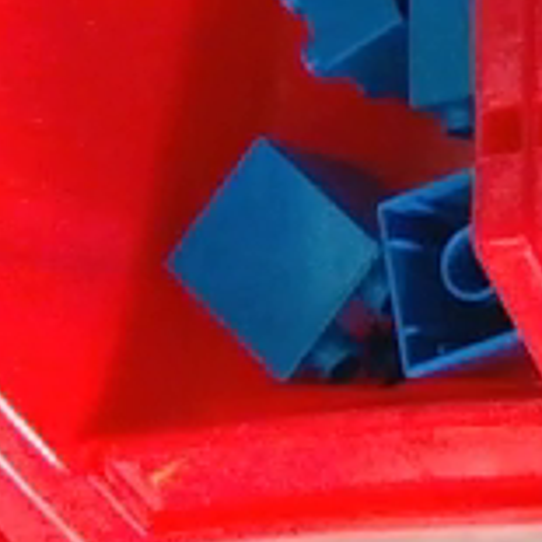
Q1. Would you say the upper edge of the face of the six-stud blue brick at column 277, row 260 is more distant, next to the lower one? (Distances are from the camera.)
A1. yes

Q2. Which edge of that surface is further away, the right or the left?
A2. left

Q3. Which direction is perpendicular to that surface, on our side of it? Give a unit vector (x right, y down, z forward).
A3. x=-0.63, y=-0.13, z=-0.77

